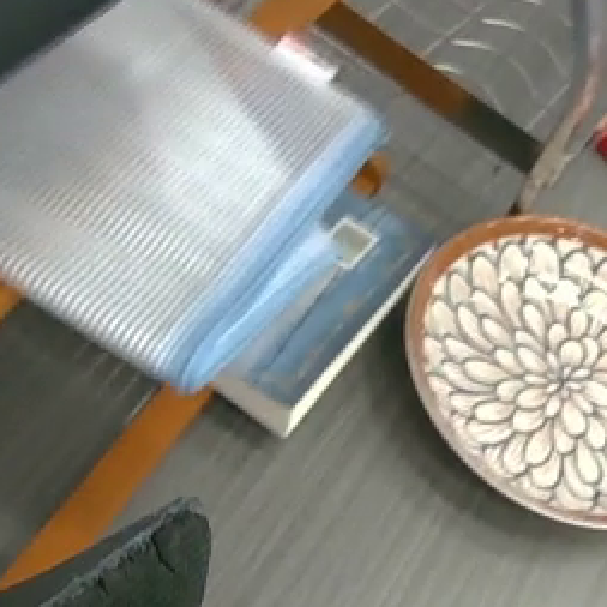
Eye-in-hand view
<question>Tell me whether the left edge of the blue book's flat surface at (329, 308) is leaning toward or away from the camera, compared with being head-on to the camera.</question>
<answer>toward</answer>
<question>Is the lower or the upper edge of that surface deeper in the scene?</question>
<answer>upper</answer>
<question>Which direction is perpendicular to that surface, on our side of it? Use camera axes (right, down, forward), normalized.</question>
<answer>(0.19, -0.59, -0.79)</answer>
